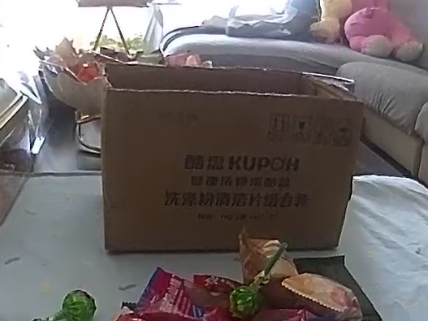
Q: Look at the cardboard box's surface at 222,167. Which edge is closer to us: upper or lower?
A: the upper edge
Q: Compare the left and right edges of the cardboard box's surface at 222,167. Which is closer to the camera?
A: the left edge
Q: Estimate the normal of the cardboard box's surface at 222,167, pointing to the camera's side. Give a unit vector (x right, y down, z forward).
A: (0.20, 0.35, -0.92)
